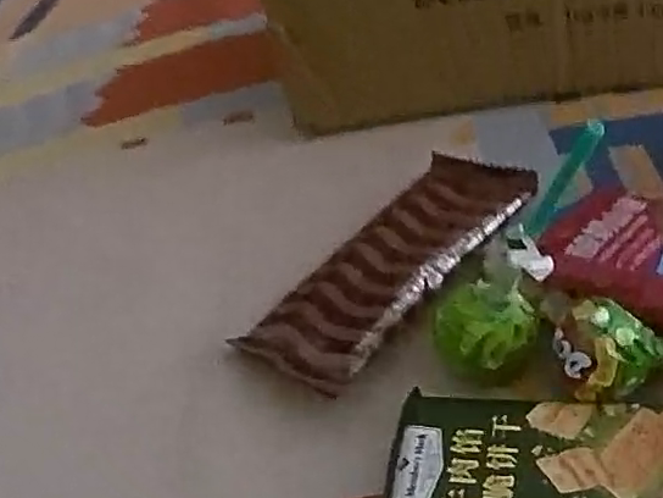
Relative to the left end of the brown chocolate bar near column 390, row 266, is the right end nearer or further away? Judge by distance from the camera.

further away

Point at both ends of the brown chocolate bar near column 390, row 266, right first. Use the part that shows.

column 514, row 149 and column 269, row 386

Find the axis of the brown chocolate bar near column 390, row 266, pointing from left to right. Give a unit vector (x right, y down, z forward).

x=0.68, y=-0.61, z=0.41

